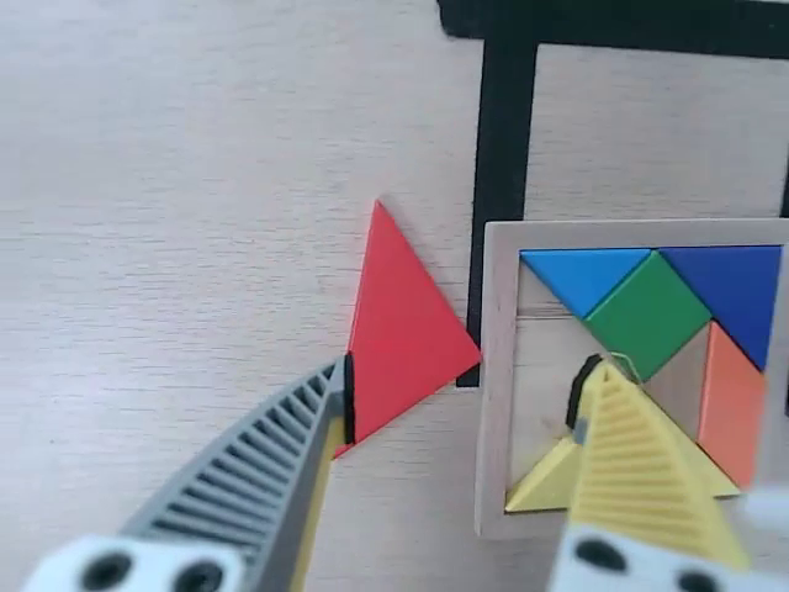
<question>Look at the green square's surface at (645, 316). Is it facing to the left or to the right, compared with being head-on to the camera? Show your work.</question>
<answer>Normal (right, down, forward): (0.10, 0.20, -0.97)
Result: right</answer>
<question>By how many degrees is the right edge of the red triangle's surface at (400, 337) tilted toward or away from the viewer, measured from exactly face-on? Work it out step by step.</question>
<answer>Normal (right, down, forward): (0.09, 0.20, -0.98)
Result: 6° away</answer>
